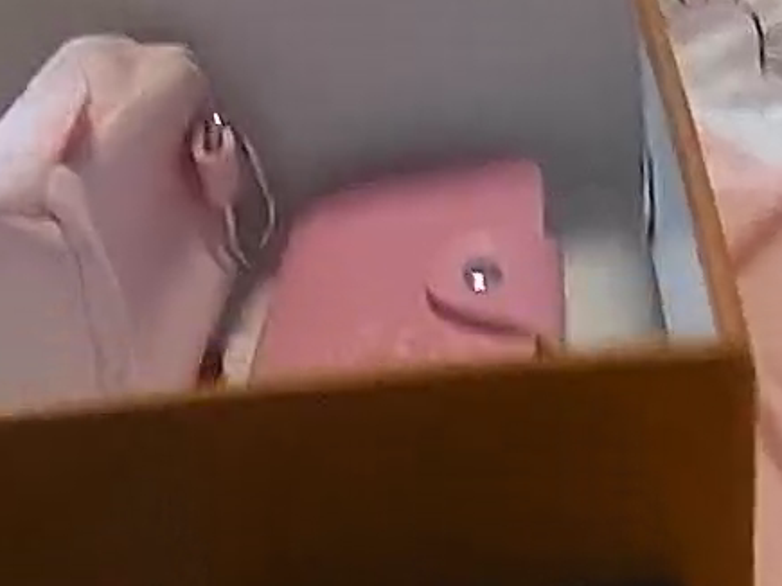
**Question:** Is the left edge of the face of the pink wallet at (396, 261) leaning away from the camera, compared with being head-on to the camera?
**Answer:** Yes

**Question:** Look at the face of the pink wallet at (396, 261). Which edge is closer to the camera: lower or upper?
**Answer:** Lower

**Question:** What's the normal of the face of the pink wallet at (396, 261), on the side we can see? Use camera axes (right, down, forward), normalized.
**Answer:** x=-0.25, y=-0.74, z=-0.62

